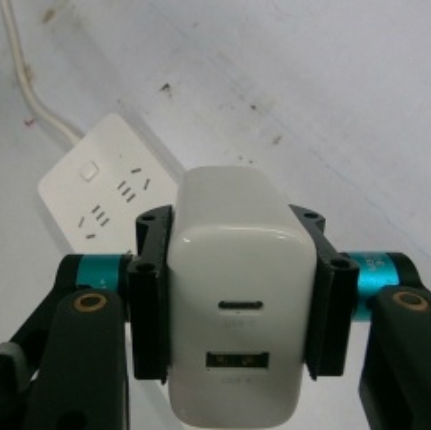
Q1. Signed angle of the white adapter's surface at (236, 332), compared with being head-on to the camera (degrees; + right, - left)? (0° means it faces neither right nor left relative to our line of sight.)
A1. 7

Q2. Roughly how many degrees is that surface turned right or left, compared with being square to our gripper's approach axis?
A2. 1 degree left

